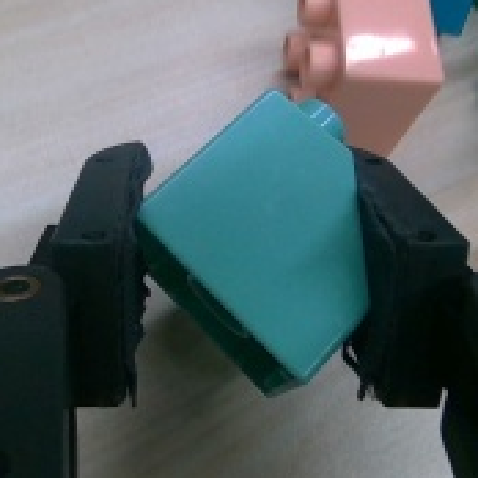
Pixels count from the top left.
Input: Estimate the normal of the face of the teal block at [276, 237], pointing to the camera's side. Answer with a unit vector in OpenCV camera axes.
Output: [0.14, -0.32, -0.94]
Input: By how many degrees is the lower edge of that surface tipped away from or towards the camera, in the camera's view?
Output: 19° towards the camera
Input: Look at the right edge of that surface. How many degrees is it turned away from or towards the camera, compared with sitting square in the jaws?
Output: 3° away from the camera
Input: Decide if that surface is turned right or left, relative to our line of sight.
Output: right
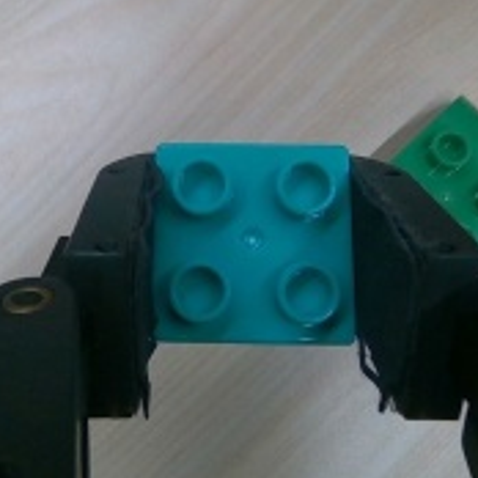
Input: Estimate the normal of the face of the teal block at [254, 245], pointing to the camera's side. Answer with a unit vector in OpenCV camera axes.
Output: [0.04, -0.10, -0.99]
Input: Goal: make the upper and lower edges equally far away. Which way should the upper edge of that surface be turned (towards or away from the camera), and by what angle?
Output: turn it 5° towards the camera
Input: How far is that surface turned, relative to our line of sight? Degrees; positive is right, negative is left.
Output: 4
